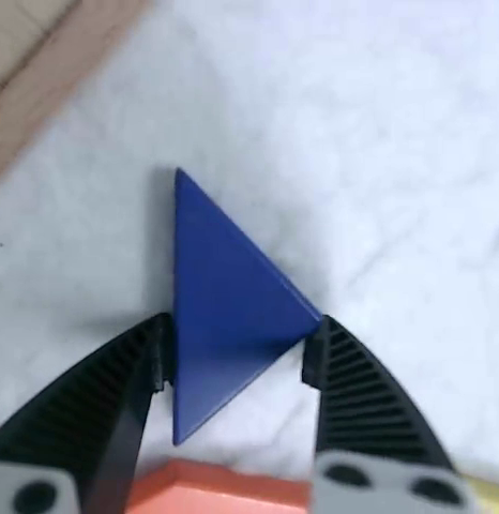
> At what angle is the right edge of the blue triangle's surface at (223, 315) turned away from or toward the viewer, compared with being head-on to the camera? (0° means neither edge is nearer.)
2° away.
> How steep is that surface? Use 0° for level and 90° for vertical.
4°.
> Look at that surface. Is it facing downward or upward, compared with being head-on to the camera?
Down.
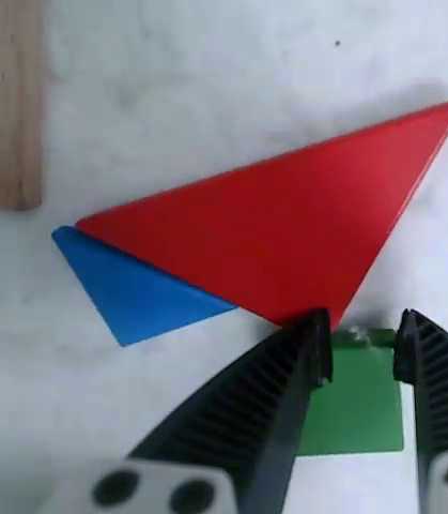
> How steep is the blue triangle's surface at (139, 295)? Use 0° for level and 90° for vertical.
0°.
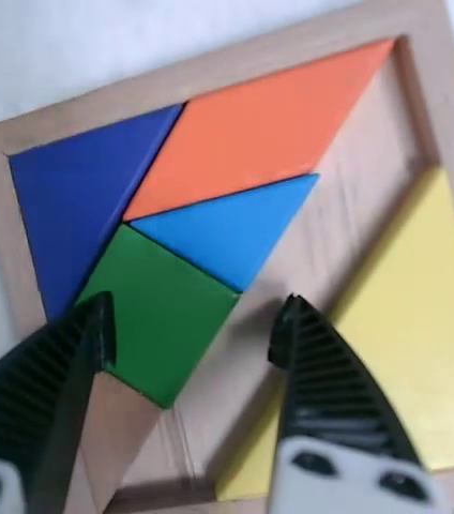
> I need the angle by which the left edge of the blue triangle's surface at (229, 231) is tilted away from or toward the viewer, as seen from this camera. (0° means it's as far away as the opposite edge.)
0°.
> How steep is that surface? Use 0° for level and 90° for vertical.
2°.
